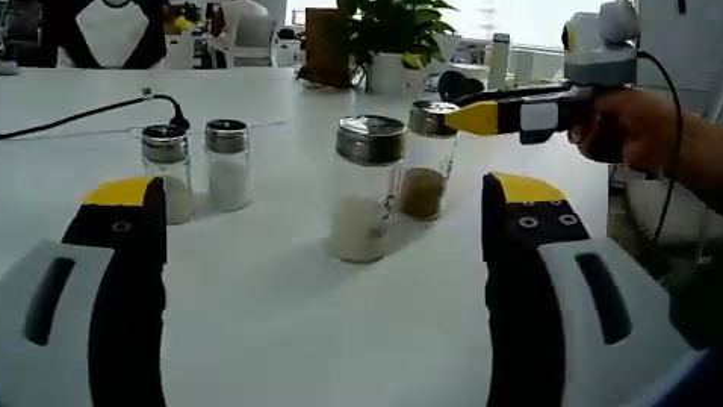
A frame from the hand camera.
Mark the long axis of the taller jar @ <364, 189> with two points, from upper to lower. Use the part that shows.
<374, 115> and <352, 261>
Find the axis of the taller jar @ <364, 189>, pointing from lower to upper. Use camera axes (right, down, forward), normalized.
(0.12, -0.86, -0.50)
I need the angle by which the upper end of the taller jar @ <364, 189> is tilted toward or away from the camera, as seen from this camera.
29 degrees toward
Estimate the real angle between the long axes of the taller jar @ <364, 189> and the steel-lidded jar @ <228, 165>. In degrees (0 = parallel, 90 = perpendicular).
3 degrees
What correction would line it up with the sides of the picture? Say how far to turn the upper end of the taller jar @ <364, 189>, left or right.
turn it 9 degrees left
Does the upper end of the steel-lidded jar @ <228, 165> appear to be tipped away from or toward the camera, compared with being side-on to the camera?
toward
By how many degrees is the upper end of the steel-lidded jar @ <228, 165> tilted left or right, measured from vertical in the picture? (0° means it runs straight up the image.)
3 degrees left
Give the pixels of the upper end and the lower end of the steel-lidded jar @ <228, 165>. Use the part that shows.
<227, 120> and <231, 211>
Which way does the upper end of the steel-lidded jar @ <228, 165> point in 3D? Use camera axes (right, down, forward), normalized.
(0.07, -0.86, -0.50)
